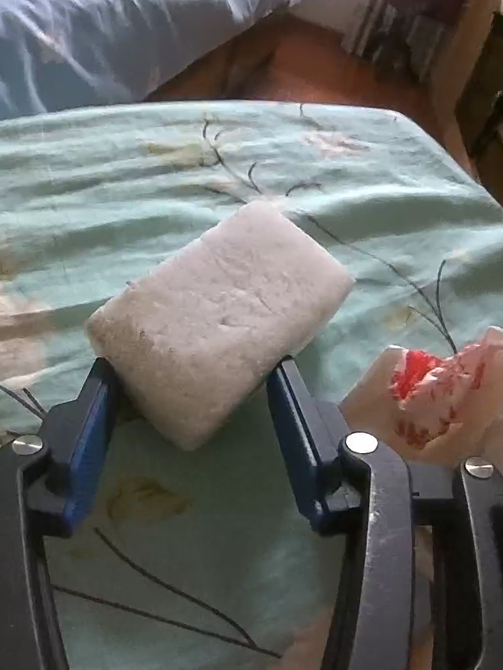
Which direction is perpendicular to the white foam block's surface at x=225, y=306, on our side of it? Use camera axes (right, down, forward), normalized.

x=0.19, y=-0.44, z=-0.88

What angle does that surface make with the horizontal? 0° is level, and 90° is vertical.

5°

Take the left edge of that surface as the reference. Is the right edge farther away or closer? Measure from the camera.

Farther away

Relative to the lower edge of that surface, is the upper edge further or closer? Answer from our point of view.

Further

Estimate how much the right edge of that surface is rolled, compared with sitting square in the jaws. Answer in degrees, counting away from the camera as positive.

4

